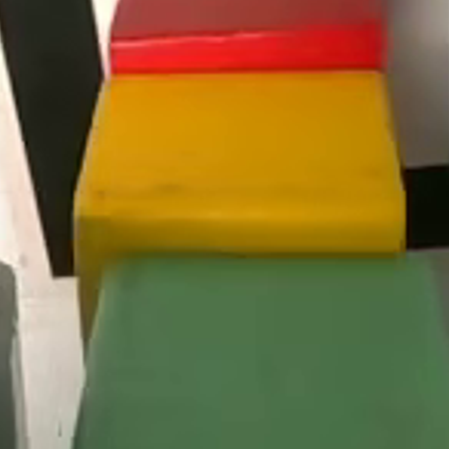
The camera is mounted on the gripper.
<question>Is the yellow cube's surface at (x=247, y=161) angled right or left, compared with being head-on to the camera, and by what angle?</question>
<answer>1° left</answer>
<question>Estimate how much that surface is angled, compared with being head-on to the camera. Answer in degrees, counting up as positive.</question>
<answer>60</answer>
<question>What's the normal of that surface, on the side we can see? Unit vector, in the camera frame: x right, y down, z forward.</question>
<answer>x=-0.01, y=-0.84, z=-0.54</answer>
